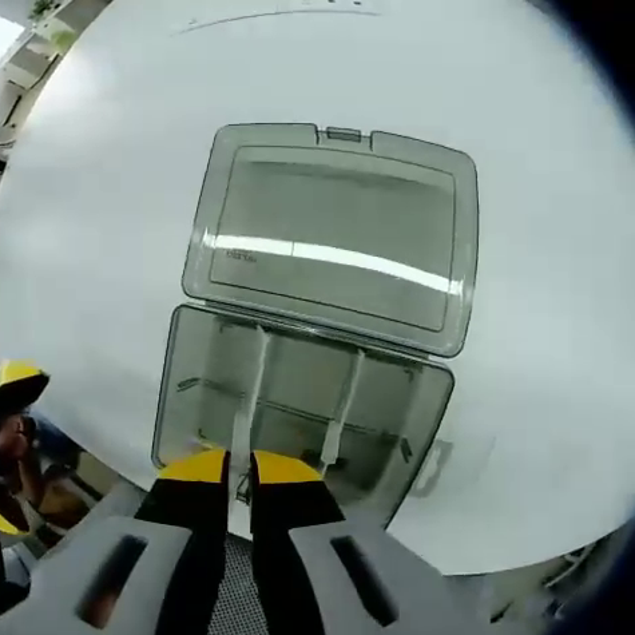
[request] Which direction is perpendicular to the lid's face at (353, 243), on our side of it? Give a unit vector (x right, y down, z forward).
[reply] x=-0.12, y=-0.01, z=-0.99
